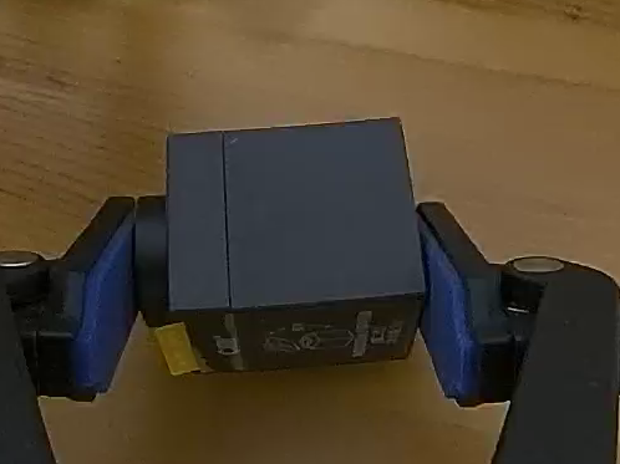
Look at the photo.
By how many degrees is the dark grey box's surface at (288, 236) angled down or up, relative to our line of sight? Up by 24 deg
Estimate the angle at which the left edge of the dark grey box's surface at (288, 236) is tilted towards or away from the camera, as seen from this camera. Away by 3 deg
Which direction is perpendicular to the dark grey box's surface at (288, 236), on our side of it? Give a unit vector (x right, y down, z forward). x=-0.03, y=-0.41, z=-0.91
